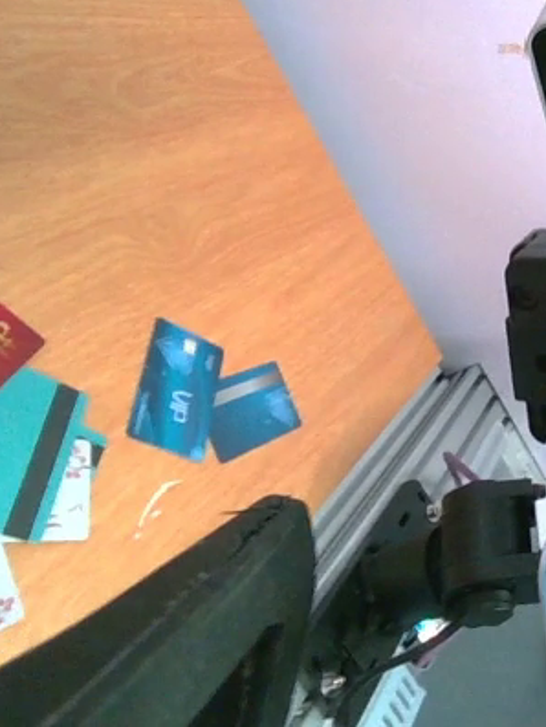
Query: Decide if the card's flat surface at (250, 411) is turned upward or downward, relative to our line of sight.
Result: up
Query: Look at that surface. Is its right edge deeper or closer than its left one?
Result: deeper
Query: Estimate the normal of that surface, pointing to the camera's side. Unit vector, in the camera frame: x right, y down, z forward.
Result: (0.68, -0.32, -0.66)
